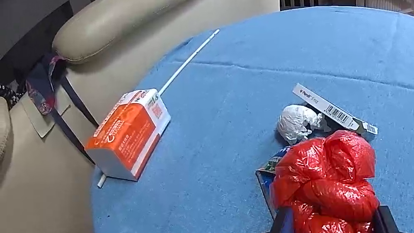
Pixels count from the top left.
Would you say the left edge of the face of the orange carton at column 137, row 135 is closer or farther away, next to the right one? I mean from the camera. closer
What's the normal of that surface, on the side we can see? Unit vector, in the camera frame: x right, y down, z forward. [0.85, -0.03, -0.52]
